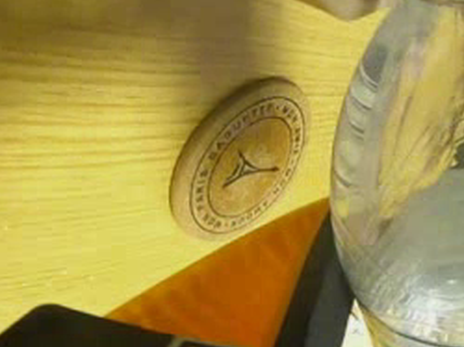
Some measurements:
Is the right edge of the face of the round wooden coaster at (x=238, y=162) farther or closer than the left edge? Farther.
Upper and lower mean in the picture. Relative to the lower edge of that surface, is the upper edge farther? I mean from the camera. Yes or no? No.
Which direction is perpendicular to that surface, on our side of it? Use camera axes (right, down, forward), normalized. x=0.73, y=0.44, z=-0.52
